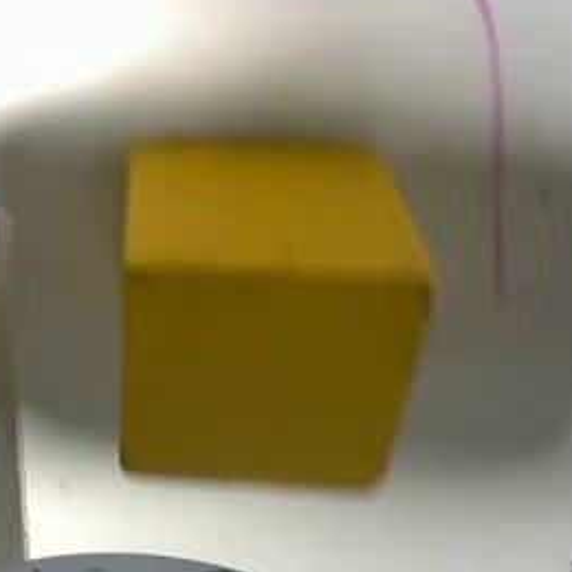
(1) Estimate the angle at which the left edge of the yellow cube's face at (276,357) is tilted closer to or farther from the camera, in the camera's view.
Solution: closer to the camera by 11 deg
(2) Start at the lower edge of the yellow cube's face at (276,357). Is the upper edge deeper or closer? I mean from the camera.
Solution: closer
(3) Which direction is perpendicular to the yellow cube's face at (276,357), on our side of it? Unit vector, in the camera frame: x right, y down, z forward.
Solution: [0.17, 0.51, -0.84]
